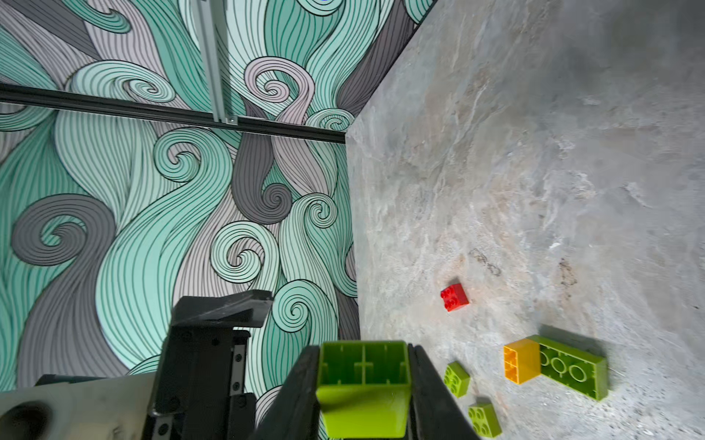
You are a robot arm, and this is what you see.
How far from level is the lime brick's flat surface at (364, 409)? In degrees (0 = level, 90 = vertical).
68 degrees.

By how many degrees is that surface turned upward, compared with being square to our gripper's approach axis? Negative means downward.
-7

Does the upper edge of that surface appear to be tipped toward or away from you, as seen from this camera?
Toward me.

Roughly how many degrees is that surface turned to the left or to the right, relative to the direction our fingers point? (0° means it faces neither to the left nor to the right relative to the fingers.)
To the right by 1 degree.

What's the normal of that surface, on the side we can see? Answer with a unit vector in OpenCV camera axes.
(-0.02, 0.56, -0.83)

